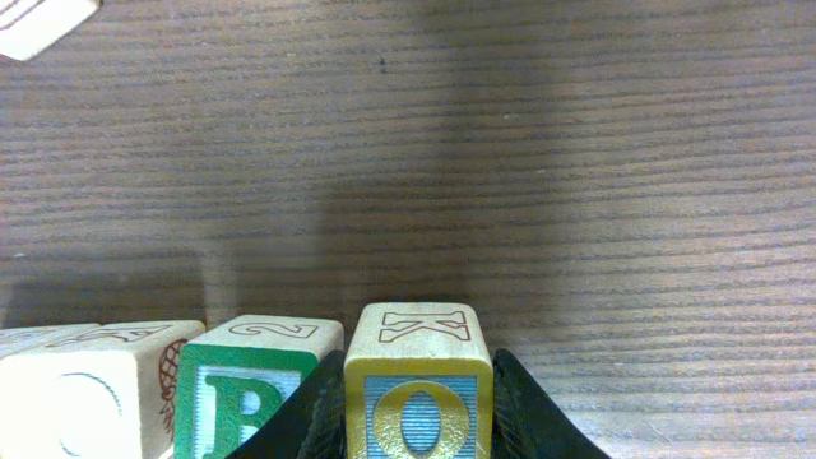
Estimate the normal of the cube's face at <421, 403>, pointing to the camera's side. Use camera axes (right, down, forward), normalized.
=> x=0.00, y=-0.01, z=-1.00
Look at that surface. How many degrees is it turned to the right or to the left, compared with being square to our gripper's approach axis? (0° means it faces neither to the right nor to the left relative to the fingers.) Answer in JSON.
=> {"direction": "none", "degrees": 0}
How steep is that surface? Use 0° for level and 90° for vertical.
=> 1°
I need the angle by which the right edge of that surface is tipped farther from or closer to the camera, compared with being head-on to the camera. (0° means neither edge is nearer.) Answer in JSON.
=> {"direction": "farther", "degrees": 2}
